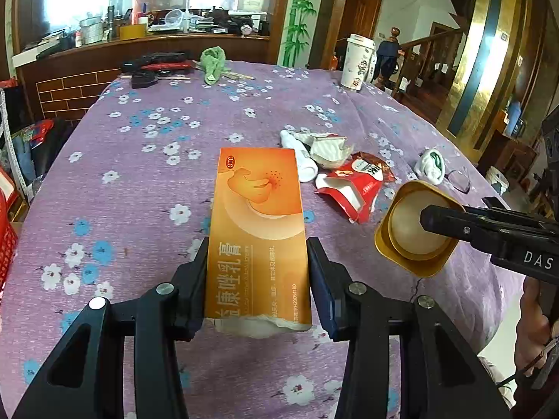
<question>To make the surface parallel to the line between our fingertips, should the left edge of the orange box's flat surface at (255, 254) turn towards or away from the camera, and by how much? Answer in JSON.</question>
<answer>{"turn": "away", "degrees": 6}</answer>
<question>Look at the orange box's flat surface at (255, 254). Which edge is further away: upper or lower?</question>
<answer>The upper edge.</answer>
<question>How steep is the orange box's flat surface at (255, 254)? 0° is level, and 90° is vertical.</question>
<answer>9 deg.</answer>
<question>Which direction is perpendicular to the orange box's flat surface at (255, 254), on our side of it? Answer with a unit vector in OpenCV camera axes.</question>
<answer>x=0.18, y=-0.53, z=-0.83</answer>
